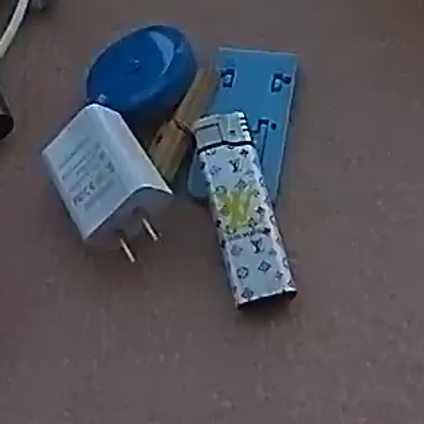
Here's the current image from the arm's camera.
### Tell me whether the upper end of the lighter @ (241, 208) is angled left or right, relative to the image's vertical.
left

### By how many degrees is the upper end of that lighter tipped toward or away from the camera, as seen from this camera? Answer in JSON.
{"direction": "away", "degrees": 24}

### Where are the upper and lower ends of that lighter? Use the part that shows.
(214, 113) and (268, 302)

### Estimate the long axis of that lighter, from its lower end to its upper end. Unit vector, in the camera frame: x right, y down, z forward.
(-0.23, -0.89, 0.40)

